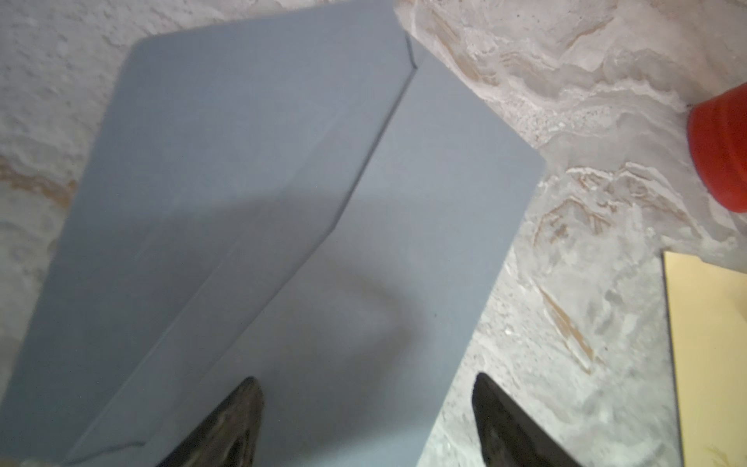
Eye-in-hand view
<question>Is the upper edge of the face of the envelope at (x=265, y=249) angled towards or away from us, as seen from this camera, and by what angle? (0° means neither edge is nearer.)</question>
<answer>away by 7 deg</answer>
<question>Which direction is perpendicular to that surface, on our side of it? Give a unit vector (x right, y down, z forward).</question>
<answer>x=0.29, y=-0.18, z=-0.94</answer>
